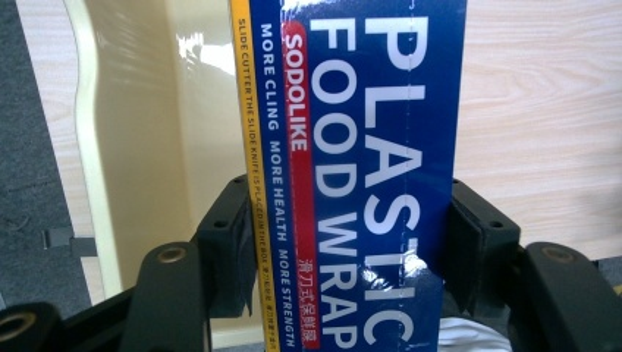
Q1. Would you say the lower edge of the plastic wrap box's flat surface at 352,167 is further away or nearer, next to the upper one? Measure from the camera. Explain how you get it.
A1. Normal (right, down, forward): [0.03, 0.25, -0.97]
Result: further away

